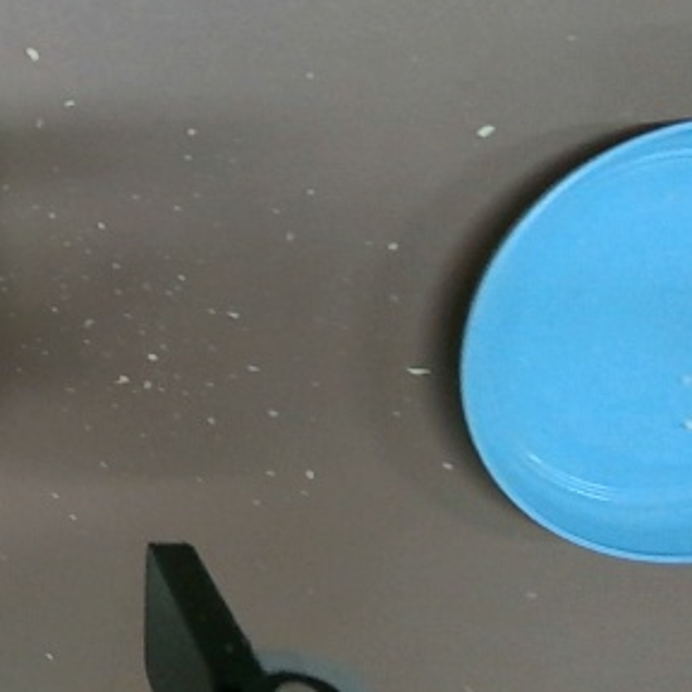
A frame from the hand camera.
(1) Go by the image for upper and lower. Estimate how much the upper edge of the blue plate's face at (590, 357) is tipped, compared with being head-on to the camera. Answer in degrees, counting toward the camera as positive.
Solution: 23
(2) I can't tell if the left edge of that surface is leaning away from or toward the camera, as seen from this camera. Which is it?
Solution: Toward
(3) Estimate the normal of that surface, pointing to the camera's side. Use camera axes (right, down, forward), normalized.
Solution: x=0.37, y=0.34, z=-0.87
